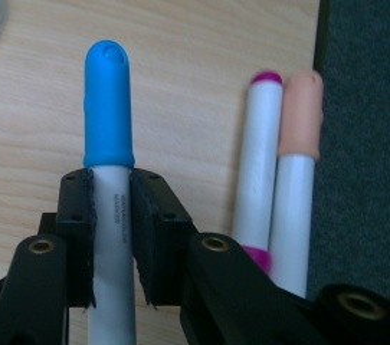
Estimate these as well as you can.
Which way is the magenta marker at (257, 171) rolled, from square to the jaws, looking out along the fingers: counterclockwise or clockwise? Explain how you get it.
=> Ends: upper (267, 70); lower (248, 268)
Axis, lower to upper (right, down, forward): (0.14, -0.93, 0.33)
Fingers: (-0.32, -0.31, 0.90)
Result: Clockwise.
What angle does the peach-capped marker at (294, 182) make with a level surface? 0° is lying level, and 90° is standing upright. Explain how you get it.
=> Ends: upper (303, 71); lower (285, 292)
Axis, lower to upper (right, down, forward): (0.15, -0.94, 0.32)
Up: (0.24, -0.28, -0.93)
Result: 0 degrees.
